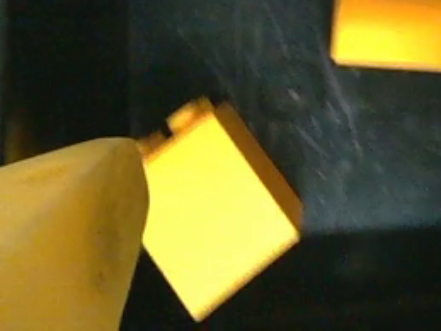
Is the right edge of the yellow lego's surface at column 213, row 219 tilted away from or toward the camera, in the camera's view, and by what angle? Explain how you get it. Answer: Normal (right, down, forward): x=-0.14, y=0.15, z=-0.98
Result: 8 degrees toward the camera
